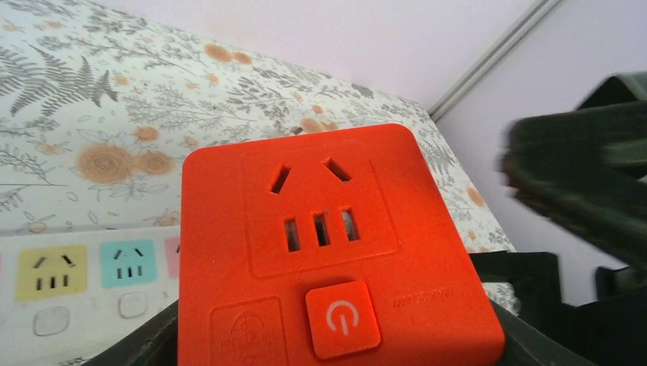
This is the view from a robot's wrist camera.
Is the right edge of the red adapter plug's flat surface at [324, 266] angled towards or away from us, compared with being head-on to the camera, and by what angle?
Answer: away by 1 degree
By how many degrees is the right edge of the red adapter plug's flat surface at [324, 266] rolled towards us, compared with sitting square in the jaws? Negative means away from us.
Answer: -3
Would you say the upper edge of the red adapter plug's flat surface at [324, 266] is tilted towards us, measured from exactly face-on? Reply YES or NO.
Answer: NO
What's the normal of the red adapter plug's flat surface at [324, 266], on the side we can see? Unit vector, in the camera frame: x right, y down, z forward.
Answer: x=0.02, y=-0.47, z=-0.88
